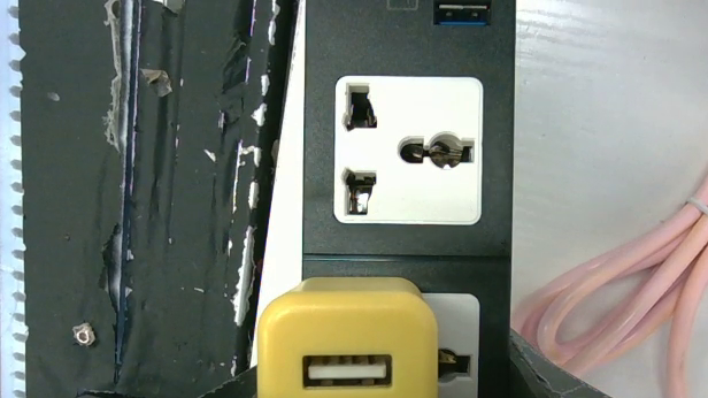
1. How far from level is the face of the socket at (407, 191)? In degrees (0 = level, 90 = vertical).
14°
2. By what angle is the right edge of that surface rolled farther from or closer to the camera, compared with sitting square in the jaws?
0°
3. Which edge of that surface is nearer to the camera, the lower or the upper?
Lower
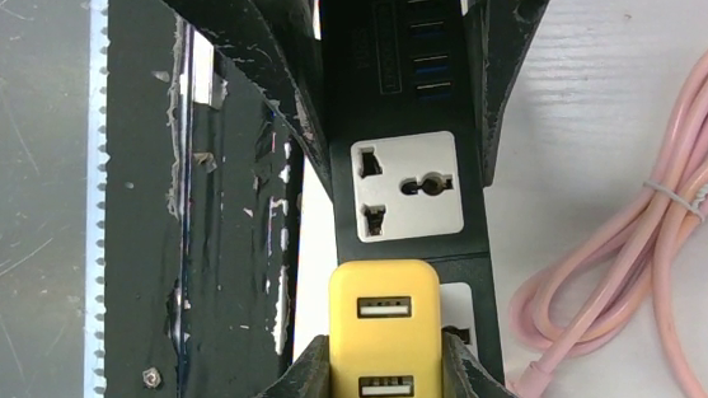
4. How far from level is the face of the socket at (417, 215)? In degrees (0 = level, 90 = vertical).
13°
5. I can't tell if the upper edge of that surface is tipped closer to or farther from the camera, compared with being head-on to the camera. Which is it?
Farther
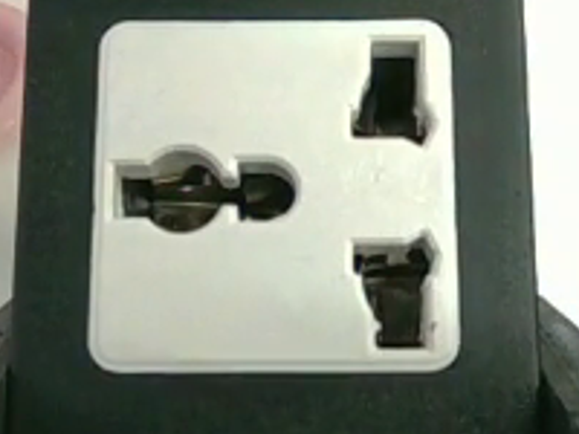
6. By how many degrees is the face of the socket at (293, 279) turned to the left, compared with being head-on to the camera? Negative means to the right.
1
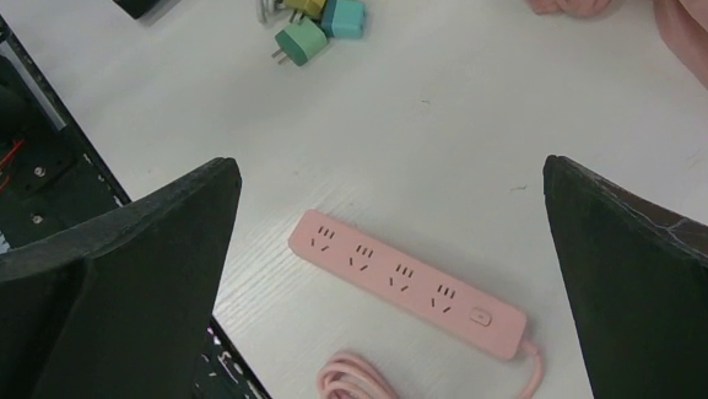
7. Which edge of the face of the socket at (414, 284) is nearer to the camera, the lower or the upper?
Lower
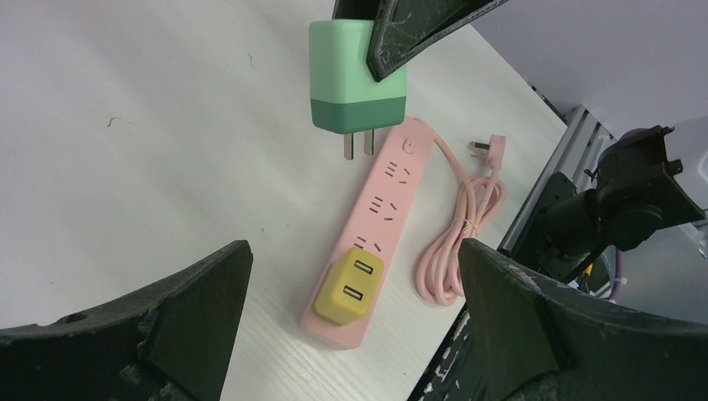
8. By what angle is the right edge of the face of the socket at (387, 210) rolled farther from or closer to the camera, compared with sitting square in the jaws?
Farther by 22°
